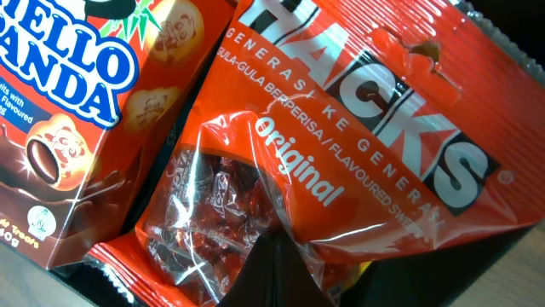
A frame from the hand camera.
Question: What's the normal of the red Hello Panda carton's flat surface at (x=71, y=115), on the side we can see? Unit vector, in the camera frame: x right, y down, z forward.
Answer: (-0.13, 0.20, -0.97)

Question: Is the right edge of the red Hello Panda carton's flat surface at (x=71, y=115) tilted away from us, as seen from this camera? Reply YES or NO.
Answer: NO

